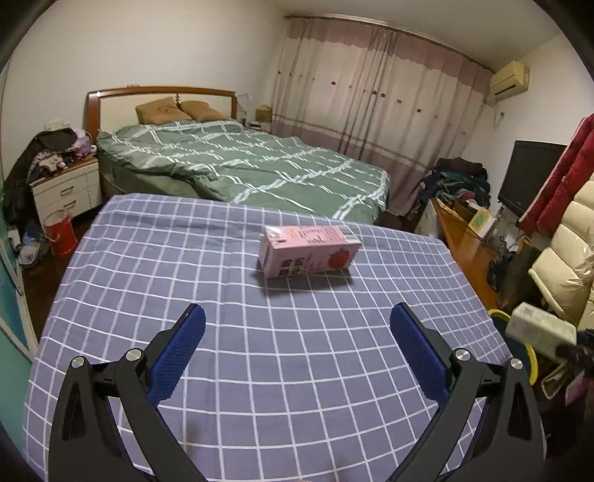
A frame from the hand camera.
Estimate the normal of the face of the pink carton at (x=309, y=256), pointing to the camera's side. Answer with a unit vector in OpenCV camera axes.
[0.37, 0.58, -0.73]
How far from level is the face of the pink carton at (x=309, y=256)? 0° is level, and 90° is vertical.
90 degrees
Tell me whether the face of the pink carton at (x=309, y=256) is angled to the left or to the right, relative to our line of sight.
right
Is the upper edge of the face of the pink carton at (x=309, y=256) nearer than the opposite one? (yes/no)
yes
